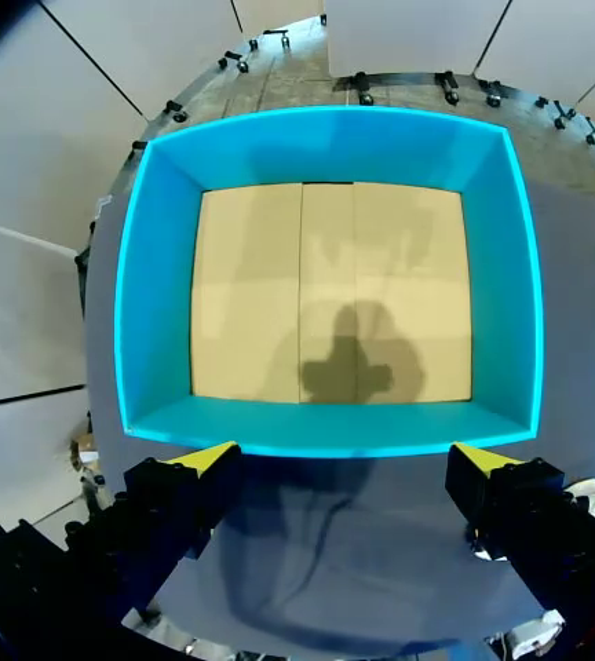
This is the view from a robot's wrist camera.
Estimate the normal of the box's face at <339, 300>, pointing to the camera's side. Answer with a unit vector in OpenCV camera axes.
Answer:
x=-0.16, y=-0.02, z=-0.99
